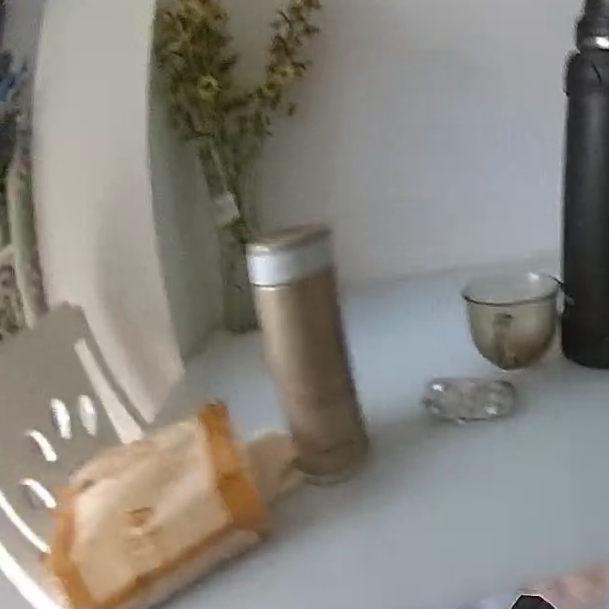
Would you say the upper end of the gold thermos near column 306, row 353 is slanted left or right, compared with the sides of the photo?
left

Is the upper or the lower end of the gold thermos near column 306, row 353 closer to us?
the upper end

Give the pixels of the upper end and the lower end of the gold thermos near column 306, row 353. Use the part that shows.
column 285, row 229 and column 339, row 474

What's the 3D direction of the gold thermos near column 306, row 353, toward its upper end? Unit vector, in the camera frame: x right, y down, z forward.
[-0.23, -0.95, -0.23]

